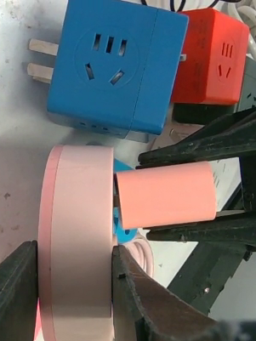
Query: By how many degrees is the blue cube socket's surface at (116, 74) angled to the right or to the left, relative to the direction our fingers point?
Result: left by 1 deg
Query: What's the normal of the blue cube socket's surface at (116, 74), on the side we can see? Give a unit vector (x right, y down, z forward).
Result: (0.08, 0.01, -1.00)
